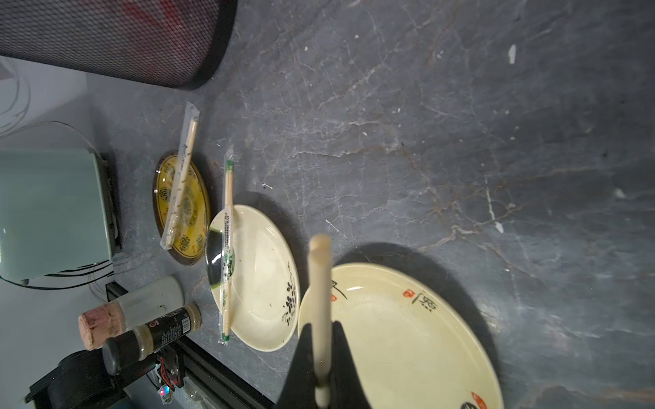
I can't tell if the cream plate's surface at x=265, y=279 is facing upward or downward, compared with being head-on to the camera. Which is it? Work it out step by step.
Normal (right, down, forward): (-0.53, 0.13, -0.84)
Result: Down
